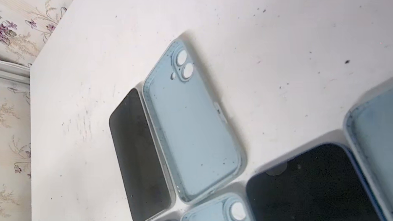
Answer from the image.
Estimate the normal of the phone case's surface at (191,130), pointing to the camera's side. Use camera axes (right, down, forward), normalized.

[-0.65, -0.19, -0.74]

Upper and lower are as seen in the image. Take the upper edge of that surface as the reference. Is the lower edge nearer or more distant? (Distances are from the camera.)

nearer

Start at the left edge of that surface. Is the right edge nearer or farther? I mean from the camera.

nearer

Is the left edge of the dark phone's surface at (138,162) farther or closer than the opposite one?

farther

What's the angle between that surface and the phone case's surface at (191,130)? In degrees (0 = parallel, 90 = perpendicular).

2°

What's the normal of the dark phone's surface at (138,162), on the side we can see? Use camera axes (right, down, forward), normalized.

[-0.63, -0.17, -0.76]

